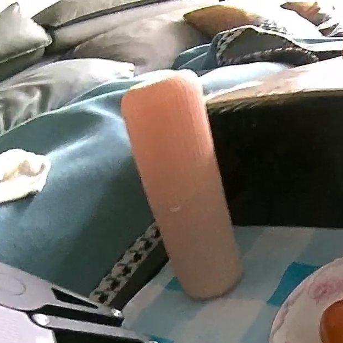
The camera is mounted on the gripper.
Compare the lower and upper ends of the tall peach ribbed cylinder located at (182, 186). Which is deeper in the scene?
The lower end.
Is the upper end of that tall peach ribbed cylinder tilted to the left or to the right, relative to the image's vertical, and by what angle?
To the left by 14°.
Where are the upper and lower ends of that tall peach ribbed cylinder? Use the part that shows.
(158, 75) and (215, 298)
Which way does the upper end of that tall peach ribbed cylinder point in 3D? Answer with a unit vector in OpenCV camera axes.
[-0.28, -0.92, -0.28]
